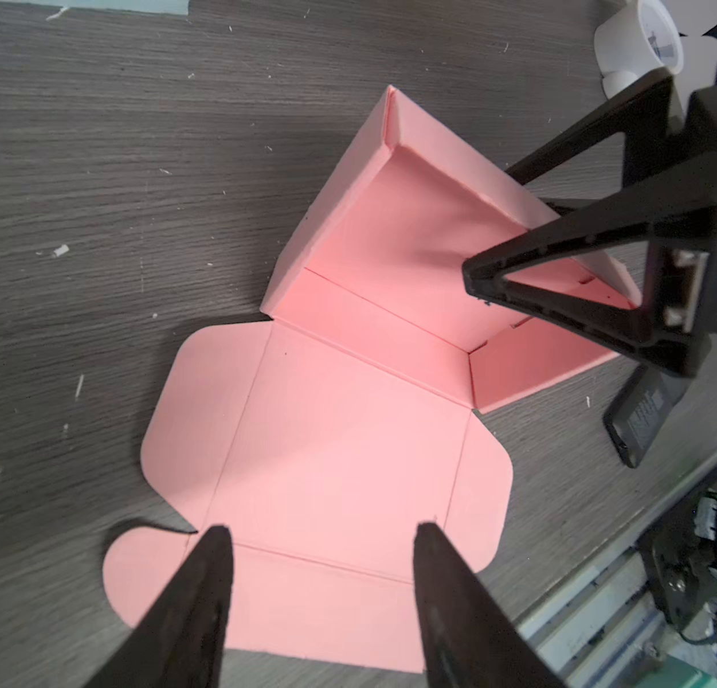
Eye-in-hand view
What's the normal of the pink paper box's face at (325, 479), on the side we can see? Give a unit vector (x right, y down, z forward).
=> (0.49, -0.12, -0.86)
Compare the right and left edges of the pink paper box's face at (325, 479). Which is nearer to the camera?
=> left
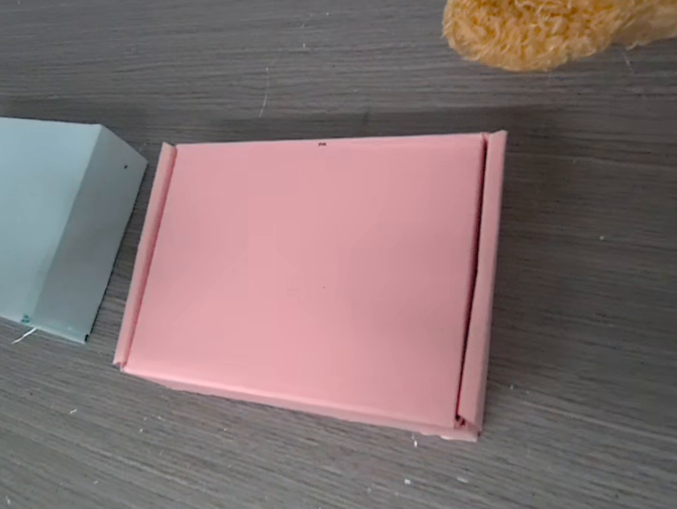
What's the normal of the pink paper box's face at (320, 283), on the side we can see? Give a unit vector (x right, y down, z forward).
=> (-0.32, -0.33, -0.89)
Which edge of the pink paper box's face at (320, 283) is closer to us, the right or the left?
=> right
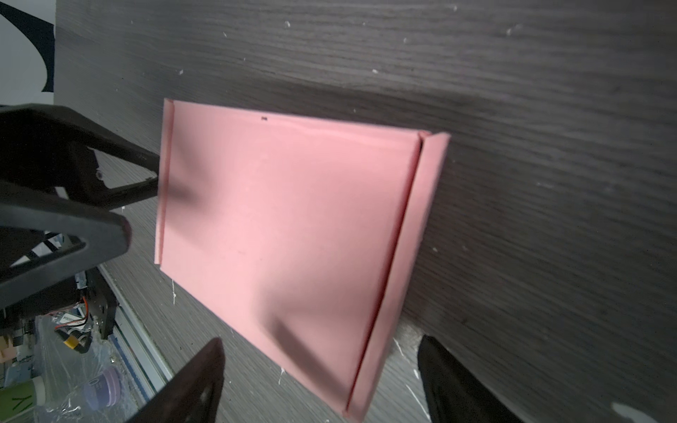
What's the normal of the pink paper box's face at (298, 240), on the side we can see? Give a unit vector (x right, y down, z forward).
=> (-0.45, 0.03, -0.89)
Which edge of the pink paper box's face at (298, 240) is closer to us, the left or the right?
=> right
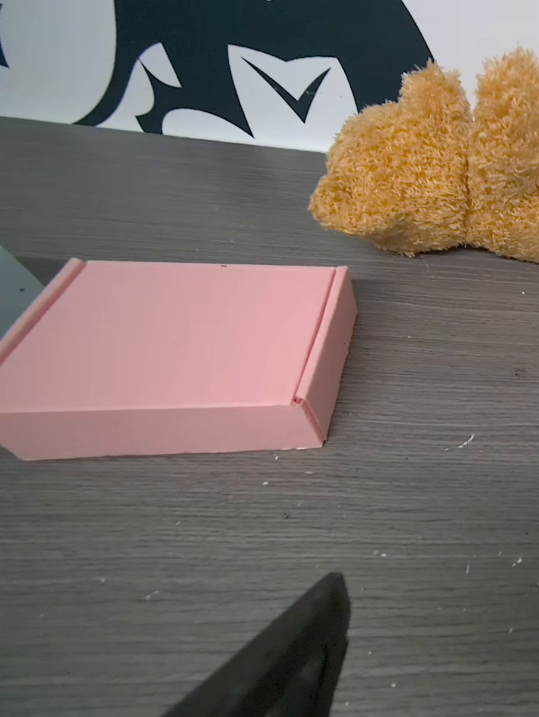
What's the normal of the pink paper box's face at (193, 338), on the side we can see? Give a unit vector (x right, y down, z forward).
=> (-0.34, -0.63, -0.70)
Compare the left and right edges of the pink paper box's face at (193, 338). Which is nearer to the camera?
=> right
